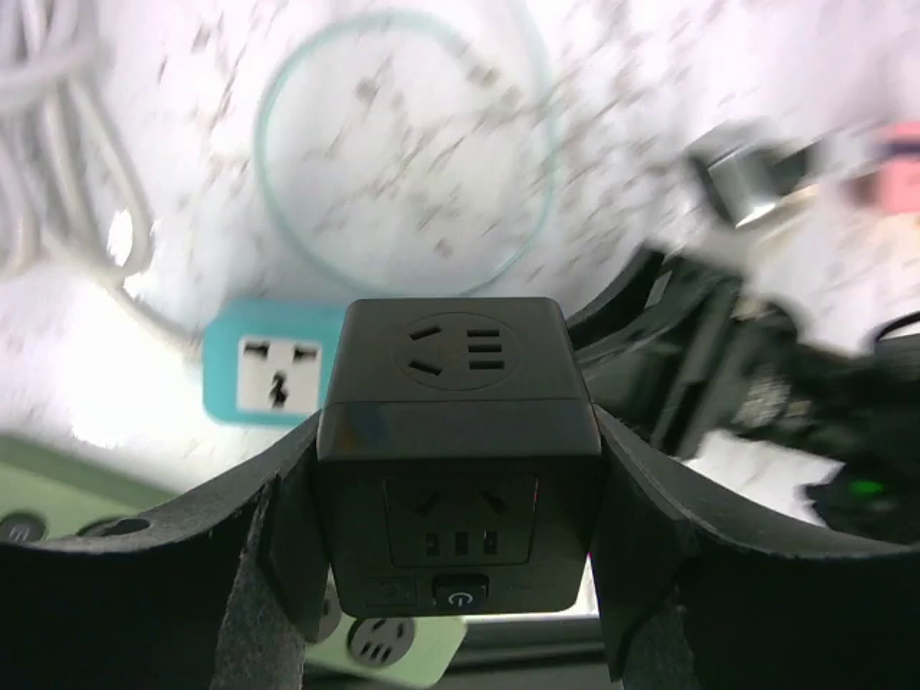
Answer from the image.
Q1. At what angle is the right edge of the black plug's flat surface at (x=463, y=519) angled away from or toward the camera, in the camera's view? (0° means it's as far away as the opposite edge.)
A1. 6° away

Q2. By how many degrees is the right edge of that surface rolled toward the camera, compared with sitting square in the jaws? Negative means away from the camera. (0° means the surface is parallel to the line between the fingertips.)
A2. -4

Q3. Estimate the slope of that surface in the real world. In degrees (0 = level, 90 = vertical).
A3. 30°

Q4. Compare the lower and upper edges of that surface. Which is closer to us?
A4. upper

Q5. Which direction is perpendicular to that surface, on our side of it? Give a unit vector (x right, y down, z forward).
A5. [0.06, 0.56, -0.83]

